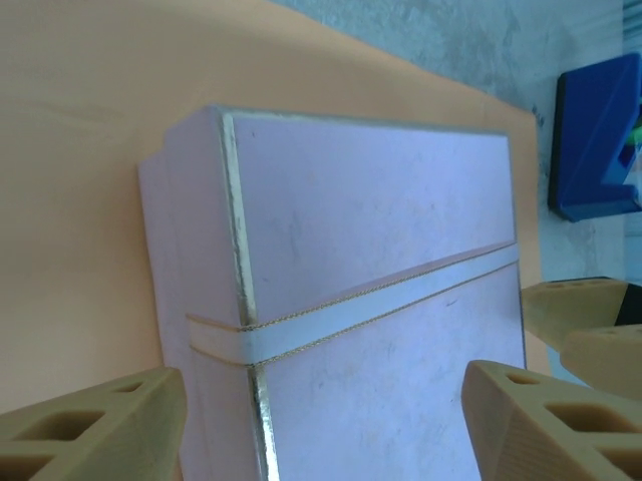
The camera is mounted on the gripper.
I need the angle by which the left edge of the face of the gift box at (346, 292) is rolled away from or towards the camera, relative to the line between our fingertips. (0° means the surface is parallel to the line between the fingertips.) 40 deg towards
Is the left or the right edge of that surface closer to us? left
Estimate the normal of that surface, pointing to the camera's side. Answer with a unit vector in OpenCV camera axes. [0.64, -0.01, -0.77]
